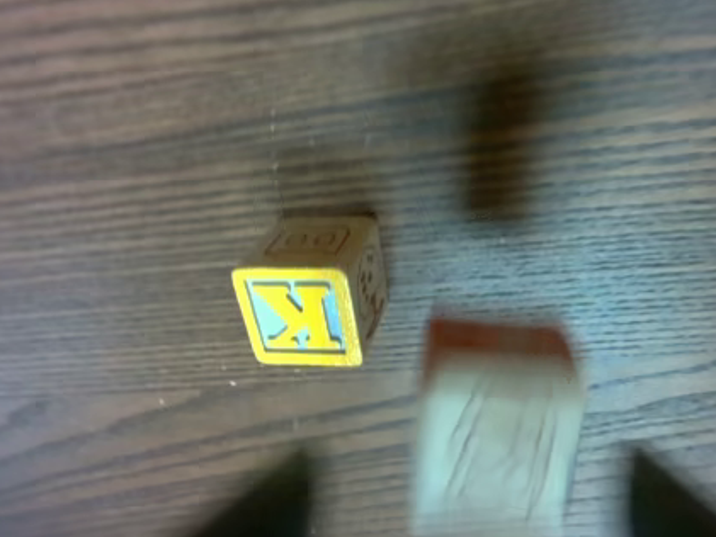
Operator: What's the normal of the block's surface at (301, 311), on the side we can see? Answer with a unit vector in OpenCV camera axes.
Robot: x=-0.26, y=0.48, z=-0.84
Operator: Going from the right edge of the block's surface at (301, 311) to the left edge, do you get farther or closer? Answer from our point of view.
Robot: Farther.
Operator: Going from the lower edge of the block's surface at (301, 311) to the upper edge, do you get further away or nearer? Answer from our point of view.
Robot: Nearer.
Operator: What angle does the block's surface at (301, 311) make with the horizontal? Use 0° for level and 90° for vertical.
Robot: 1 deg.
